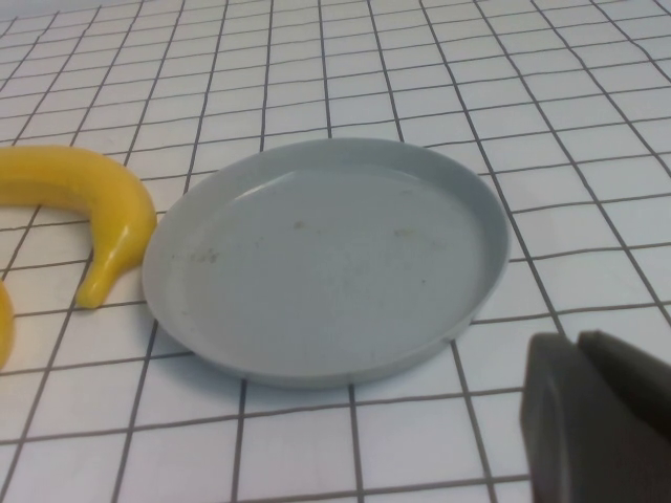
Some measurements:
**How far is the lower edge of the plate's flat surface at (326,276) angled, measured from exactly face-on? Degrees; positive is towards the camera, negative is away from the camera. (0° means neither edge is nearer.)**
46

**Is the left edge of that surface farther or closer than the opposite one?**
farther

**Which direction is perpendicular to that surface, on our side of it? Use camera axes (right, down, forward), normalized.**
[-0.12, -0.74, -0.67]

